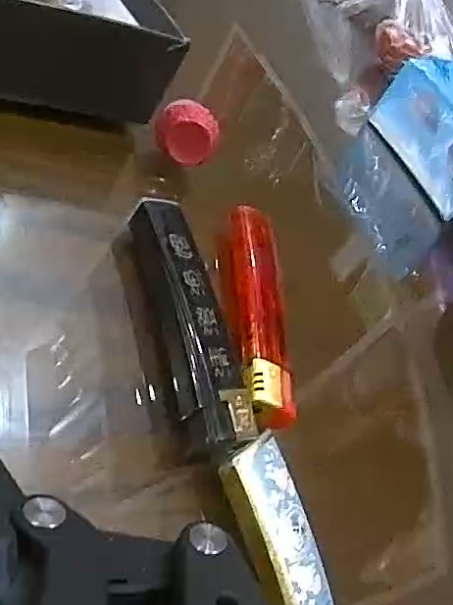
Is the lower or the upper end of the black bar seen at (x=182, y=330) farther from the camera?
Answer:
Upper
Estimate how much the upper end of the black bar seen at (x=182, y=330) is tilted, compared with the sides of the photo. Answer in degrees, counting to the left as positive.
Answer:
14
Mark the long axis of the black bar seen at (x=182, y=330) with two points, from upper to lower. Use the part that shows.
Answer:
(x=141, y=199) and (x=208, y=464)
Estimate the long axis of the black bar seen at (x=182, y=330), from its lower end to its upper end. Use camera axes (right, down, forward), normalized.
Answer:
[-0.32, -0.84, 0.43]
